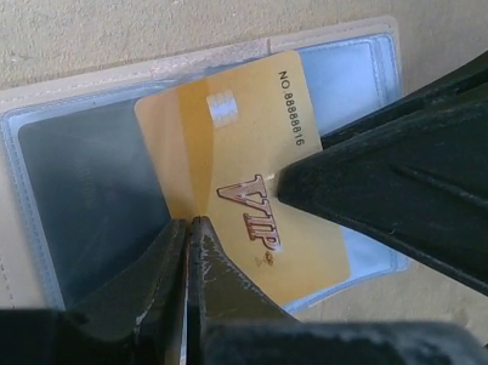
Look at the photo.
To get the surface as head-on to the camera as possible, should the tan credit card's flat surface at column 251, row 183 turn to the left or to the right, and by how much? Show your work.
Normal (right, down, forward): (0.28, 0.23, -0.93)
Result: Turn it 17 deg left.

